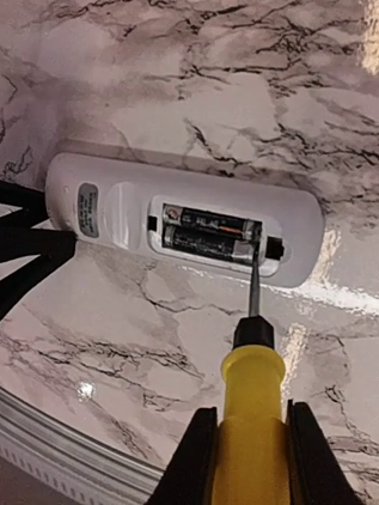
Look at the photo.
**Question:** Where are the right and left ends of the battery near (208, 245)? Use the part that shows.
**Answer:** (253, 255) and (162, 234)

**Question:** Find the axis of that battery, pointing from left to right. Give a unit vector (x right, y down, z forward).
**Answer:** x=0.92, y=0.21, z=-0.33

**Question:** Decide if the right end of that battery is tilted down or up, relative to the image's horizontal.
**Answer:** Down

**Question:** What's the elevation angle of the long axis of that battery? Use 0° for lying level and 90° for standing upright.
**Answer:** 0 deg

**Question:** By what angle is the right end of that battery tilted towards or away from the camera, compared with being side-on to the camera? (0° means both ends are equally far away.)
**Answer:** Towards by 17 deg

